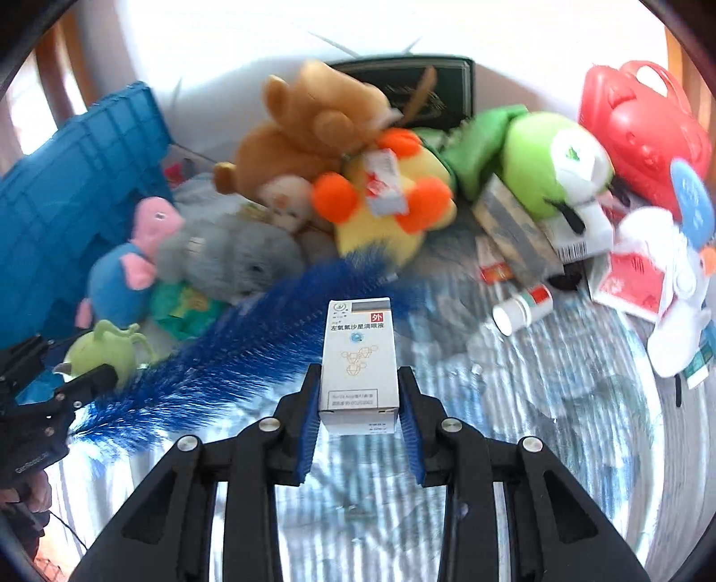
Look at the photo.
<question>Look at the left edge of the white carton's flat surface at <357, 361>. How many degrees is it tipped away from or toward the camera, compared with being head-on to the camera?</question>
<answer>away by 4 degrees</answer>
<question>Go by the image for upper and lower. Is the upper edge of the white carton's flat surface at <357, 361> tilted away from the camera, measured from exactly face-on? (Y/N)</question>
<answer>Y</answer>
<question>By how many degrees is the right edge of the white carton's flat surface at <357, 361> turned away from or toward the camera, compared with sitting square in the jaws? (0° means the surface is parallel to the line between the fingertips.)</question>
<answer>toward by 4 degrees</answer>
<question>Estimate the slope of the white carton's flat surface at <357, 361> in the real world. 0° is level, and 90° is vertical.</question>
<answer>7 degrees</answer>
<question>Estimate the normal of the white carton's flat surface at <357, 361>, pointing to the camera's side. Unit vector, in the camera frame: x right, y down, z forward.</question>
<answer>x=-0.06, y=-0.68, z=-0.73</answer>
